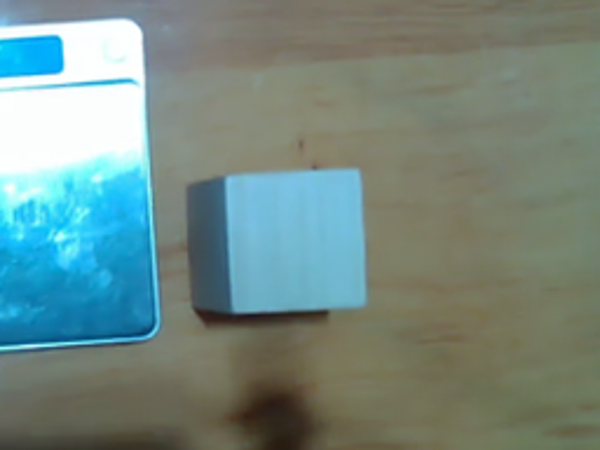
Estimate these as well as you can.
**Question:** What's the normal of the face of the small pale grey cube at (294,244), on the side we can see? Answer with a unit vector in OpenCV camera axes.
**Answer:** (0.32, -0.02, -0.95)

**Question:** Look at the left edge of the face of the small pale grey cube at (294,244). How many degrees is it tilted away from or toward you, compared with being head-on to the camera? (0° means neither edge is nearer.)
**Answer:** Toward by 19 deg.

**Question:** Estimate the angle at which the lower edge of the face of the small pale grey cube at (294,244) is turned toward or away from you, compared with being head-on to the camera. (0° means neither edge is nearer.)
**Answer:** 0 deg.

